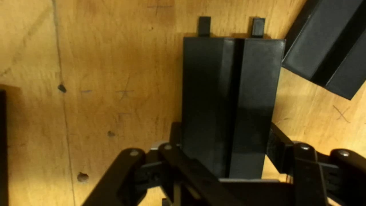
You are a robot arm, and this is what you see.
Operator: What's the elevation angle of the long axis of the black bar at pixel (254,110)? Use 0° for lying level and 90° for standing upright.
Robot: 0 deg.
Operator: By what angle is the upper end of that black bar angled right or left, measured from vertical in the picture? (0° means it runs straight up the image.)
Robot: Right by 8 deg.
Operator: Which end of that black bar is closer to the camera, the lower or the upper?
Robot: The upper end.
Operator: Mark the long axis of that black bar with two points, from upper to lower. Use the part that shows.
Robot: (264,38) and (245,181)
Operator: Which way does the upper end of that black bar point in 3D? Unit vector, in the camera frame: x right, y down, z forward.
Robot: [0.01, -0.94, -0.34]
